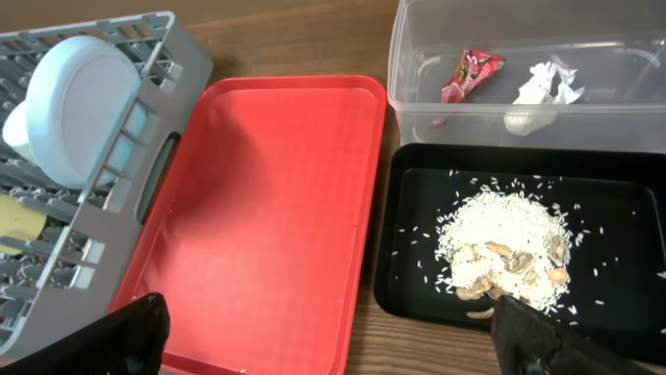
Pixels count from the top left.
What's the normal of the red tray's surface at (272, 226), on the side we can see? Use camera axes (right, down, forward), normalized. (-0.23, -0.43, -0.88)
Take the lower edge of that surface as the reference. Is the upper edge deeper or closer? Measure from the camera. deeper
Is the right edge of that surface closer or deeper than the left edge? closer
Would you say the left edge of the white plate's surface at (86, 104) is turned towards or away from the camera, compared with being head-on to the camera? towards the camera
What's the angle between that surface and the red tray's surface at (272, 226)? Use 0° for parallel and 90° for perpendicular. 75 deg
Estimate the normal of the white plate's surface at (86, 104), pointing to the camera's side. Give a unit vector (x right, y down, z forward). (0.99, 0.16, -0.04)
